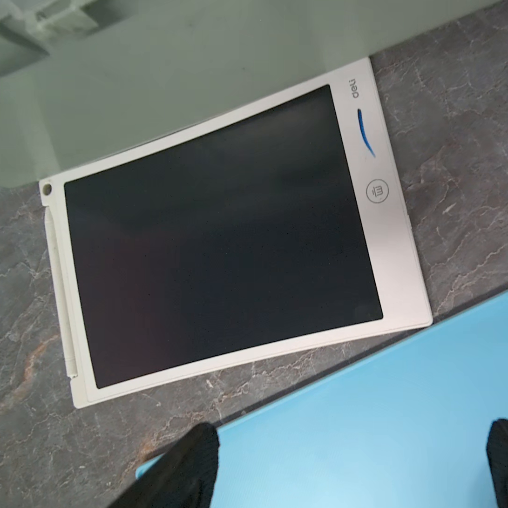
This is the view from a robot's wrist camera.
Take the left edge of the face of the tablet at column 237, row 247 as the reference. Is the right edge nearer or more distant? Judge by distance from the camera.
nearer
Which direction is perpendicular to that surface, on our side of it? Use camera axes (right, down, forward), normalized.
(-0.46, -0.10, -0.88)
